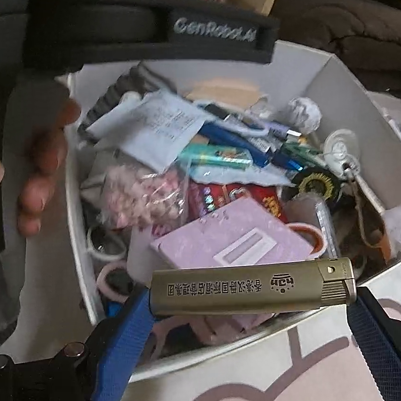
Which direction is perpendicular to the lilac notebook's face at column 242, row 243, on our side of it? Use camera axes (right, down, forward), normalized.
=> [0.31, -0.63, -0.72]
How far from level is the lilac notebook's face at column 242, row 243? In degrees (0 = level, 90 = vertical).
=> 6 degrees
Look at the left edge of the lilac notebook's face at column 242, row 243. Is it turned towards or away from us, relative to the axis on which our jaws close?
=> towards
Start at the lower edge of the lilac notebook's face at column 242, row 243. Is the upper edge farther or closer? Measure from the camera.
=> farther
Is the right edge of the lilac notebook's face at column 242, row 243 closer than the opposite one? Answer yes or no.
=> no
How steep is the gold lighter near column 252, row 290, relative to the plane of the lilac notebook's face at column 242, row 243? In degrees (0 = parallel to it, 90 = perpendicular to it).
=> 30 degrees
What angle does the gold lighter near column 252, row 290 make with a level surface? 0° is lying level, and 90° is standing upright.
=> 25 degrees
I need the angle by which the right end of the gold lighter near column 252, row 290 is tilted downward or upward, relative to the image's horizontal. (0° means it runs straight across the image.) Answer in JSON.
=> {"direction": "up", "degrees": 4}
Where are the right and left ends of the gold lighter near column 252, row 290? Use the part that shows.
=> column 355, row 280 and column 149, row 293
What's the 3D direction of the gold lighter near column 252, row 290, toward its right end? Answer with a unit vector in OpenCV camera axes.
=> [0.97, -0.08, -0.21]
